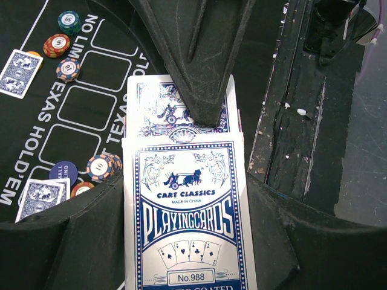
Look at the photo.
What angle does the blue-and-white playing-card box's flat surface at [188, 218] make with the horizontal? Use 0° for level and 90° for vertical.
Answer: 1°
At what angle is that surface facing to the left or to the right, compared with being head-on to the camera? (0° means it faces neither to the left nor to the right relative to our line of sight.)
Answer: right by 2°
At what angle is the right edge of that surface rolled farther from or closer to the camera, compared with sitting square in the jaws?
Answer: farther by 2°
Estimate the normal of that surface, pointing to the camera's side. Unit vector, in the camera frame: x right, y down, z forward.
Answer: x=0.06, y=-0.26, z=-0.96
